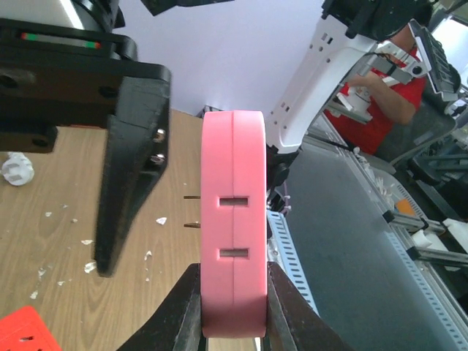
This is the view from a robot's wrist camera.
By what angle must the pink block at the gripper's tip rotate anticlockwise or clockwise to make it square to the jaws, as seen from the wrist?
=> Turn it 2 degrees anticlockwise.
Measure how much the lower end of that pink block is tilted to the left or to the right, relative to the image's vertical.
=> 1 degree left.
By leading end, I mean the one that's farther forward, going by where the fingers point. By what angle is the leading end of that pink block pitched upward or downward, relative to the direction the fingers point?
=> 60 degrees up.
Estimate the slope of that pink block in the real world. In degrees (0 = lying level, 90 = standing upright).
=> 39 degrees.
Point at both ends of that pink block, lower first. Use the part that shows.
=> (231, 337) and (234, 111)
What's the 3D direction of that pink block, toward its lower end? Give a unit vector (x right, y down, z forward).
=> x=-0.01, y=1.00, z=-0.09
